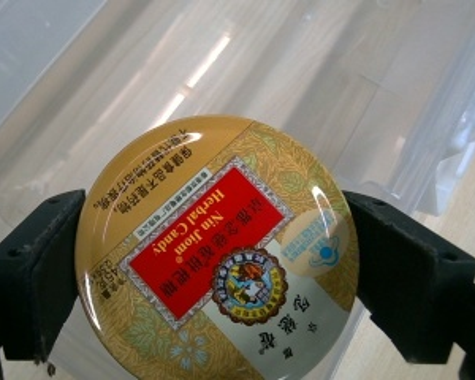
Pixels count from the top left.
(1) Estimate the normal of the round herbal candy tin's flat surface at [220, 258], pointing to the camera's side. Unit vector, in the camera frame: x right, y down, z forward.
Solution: (0.19, -0.14, -0.97)
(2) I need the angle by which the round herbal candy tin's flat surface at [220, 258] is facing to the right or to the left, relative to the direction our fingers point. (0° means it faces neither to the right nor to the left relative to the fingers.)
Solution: 2° right
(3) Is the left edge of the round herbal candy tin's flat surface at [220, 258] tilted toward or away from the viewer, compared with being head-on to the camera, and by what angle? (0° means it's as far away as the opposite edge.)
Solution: 8° toward
